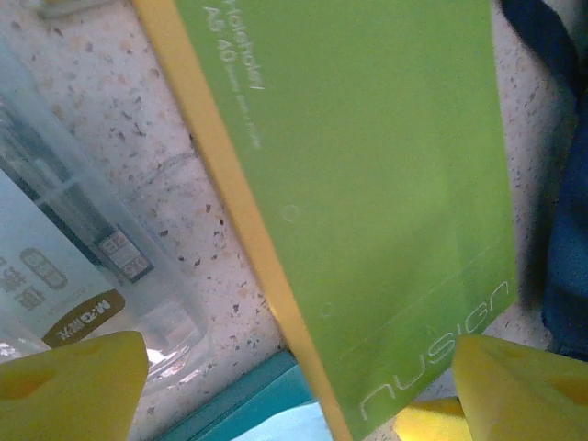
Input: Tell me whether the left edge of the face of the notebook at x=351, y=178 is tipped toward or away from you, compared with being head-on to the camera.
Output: toward me
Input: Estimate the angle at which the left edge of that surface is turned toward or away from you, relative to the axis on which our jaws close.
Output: 29 degrees toward me
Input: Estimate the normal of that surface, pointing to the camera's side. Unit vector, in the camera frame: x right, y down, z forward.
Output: [0.47, 0.20, -0.86]
